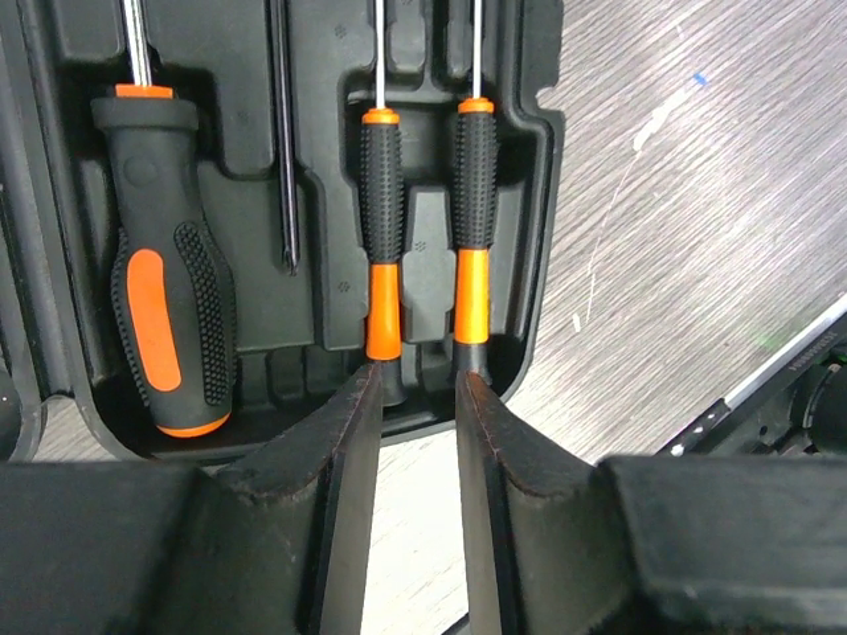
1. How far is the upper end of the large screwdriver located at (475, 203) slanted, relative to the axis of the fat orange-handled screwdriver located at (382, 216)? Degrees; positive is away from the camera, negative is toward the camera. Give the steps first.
Ends: upper (480, 0); lower (469, 379)
Axis, lower to upper (right, down, forward): x=0.01, y=-0.97, z=-0.25
Other ends: upper (378, 0); lower (386, 404)
Other axis, lower to upper: x=0.00, y=-0.96, z=-0.27
Result: 1
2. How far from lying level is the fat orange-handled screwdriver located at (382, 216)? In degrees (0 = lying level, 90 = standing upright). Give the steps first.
Ends: upper (378, 0); lower (386, 404)
Axis, lower to upper (right, down, forward): x=0.00, y=-0.96, z=-0.27
Up: x=0.34, y=0.27, z=-0.90
Result: 1°.
